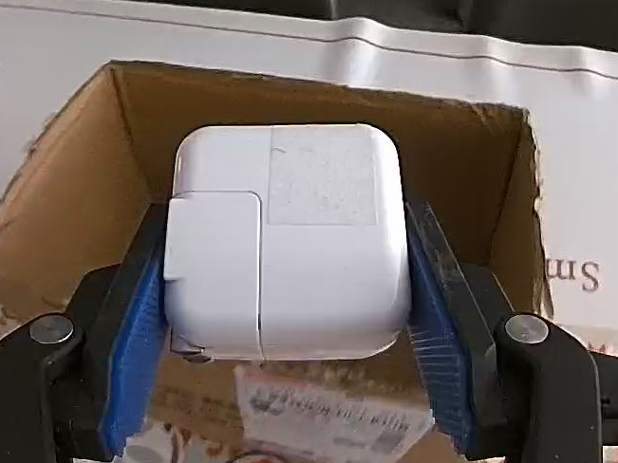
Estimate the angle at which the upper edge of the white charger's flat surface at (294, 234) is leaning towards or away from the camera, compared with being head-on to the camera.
Away by 21 deg
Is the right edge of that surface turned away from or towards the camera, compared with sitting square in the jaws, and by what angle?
Towards by 1 deg
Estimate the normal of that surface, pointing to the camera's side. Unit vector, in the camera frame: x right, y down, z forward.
(0.01, -0.36, -0.93)
